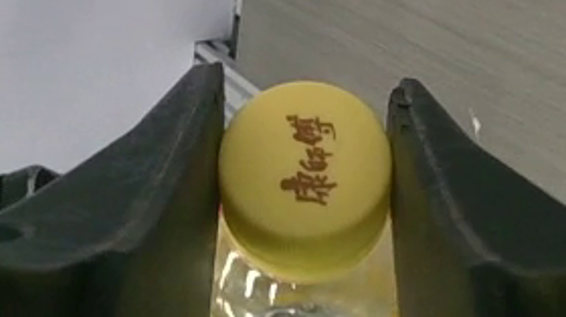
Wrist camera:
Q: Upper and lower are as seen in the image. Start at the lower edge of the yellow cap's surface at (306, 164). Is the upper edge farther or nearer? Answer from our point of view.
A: farther
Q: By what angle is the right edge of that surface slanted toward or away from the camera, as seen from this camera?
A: 3° away from the camera
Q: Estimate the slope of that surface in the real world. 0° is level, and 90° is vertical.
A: 68°
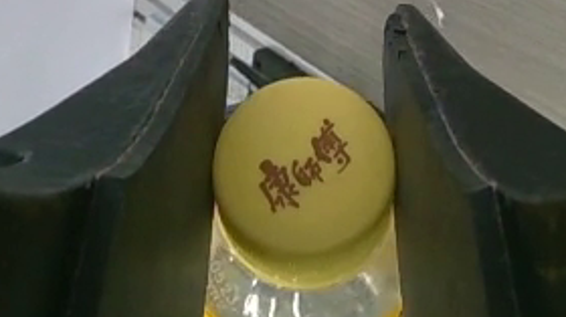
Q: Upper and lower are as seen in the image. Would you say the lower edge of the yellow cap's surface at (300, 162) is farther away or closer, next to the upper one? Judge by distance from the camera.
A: closer
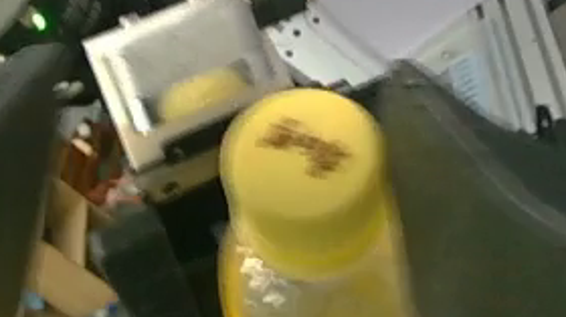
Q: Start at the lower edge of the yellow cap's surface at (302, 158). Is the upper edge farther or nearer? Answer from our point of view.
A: farther
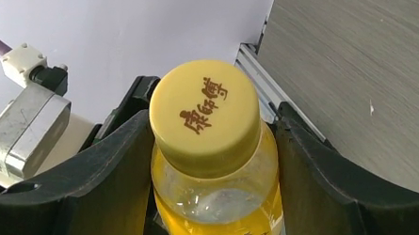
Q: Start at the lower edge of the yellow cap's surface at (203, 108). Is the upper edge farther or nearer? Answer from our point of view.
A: farther
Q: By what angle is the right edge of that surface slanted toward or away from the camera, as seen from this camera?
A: 5° toward the camera
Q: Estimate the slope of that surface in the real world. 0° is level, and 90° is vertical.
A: 68°
